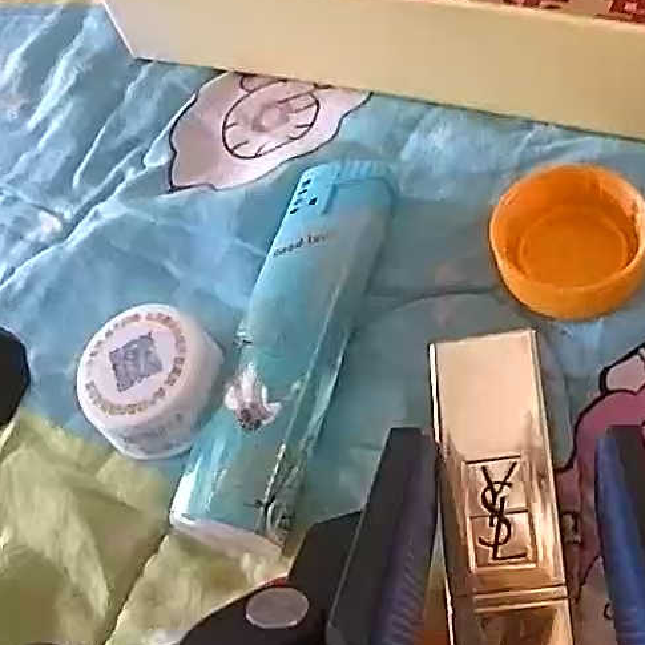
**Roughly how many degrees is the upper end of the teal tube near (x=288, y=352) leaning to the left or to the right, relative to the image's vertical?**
18 deg right

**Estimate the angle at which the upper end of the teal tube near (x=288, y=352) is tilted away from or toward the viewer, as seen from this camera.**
25 deg away

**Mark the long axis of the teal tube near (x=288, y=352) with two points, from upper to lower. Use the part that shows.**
(x=358, y=156) and (x=227, y=550)

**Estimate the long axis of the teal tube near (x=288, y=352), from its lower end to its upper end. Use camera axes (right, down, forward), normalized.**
(0.29, -0.85, 0.44)

